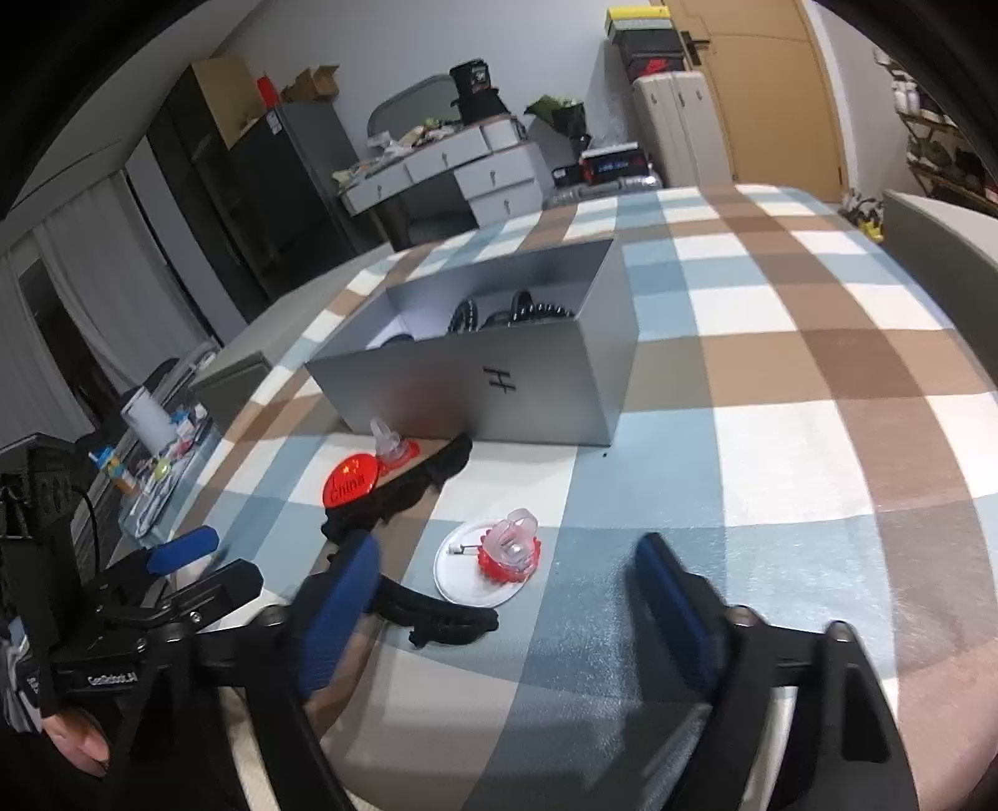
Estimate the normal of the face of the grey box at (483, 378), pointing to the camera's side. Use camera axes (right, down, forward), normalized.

x=-0.39, y=0.66, z=-0.64

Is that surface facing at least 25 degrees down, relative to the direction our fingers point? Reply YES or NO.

YES

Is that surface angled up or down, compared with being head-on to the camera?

Down

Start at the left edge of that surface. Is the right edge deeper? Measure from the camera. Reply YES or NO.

NO

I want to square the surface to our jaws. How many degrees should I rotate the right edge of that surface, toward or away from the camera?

Turn it away from the camera by 22 degrees

